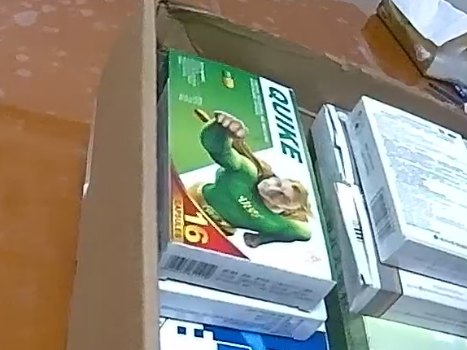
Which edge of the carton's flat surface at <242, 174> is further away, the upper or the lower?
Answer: upper
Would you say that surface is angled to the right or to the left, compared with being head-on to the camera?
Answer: right
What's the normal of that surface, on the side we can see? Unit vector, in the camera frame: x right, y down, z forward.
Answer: x=0.43, y=-0.66, z=-0.61
